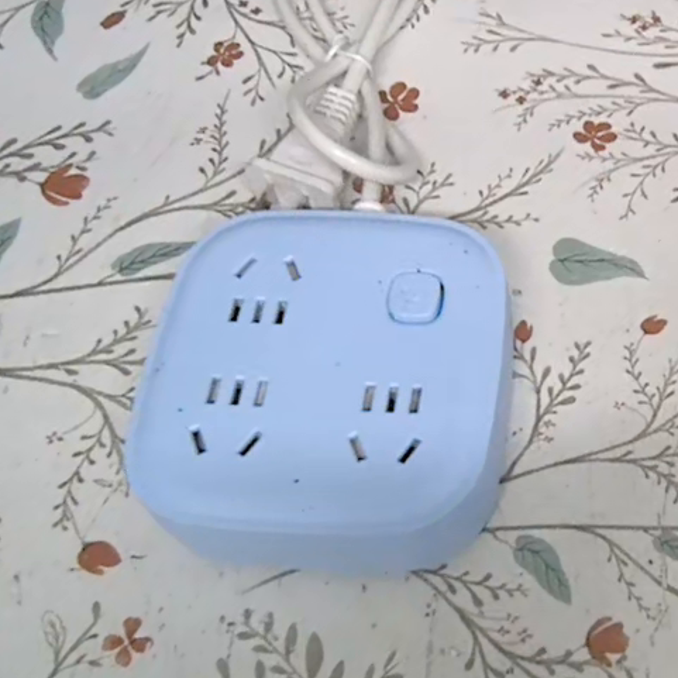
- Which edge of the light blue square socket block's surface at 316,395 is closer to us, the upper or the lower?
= Lower
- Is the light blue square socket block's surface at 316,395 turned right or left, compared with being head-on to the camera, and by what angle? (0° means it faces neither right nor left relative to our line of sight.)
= Left by 16°
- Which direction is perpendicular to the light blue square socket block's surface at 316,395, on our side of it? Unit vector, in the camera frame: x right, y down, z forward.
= x=-0.22, y=-0.54, z=-0.81
